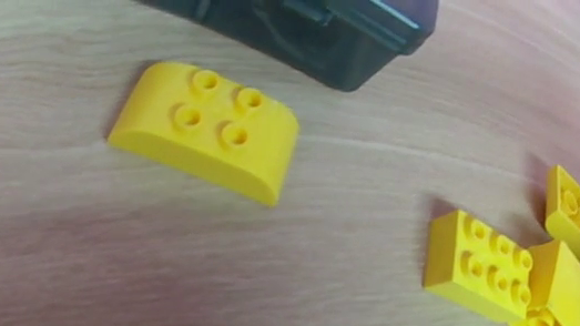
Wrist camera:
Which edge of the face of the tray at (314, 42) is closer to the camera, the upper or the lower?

The upper edge

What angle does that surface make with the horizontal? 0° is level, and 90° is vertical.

81 degrees

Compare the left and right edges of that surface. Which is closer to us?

The right edge

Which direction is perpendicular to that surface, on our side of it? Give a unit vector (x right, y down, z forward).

(-0.36, 0.84, -0.41)

